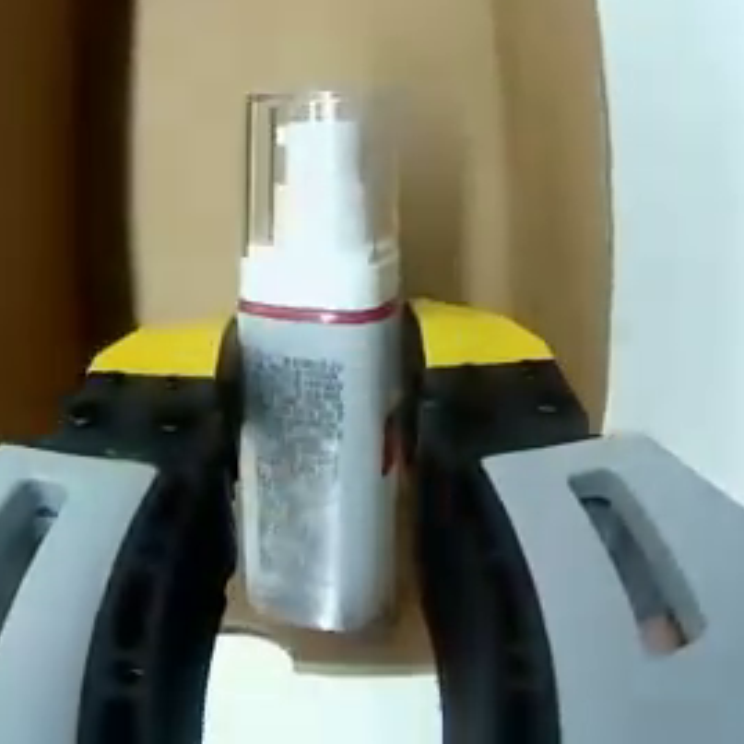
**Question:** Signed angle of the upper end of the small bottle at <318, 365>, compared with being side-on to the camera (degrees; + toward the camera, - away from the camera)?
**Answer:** 17

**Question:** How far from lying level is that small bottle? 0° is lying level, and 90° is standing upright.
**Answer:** 6 degrees

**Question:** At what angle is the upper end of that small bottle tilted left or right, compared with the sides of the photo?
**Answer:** 1 degree right

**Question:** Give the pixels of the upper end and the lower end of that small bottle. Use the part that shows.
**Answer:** <320, 92> and <314, 629>

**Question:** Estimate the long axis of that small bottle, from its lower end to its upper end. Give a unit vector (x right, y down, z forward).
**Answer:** [0.01, -0.97, -0.25]

